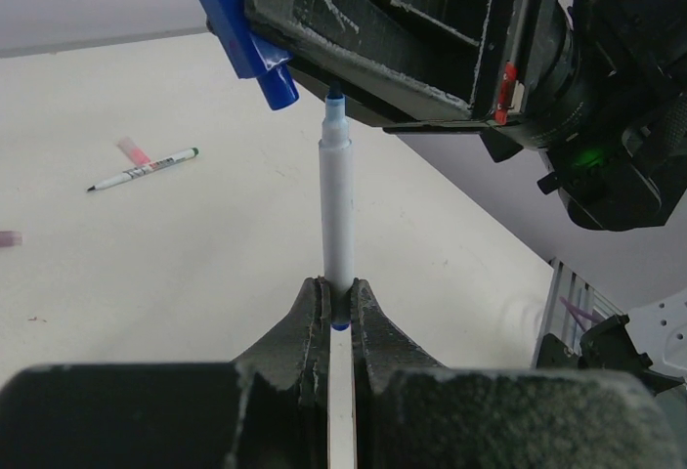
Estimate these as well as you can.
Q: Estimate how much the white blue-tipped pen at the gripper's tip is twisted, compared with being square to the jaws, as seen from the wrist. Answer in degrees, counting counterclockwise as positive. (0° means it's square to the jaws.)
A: 1
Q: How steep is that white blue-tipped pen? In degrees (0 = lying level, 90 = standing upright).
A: 56°
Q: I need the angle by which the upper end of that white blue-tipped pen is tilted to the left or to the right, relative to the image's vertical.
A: 1° left
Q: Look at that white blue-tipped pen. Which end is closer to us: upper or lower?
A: Upper
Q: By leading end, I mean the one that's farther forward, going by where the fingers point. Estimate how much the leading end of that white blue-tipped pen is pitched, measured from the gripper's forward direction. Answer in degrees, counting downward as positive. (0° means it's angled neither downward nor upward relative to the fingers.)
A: -67
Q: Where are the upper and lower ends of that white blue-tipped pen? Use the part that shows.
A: 334,84 and 340,329
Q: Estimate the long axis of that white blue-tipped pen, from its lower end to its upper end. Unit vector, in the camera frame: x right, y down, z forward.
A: x=-0.02, y=-0.90, z=-0.44
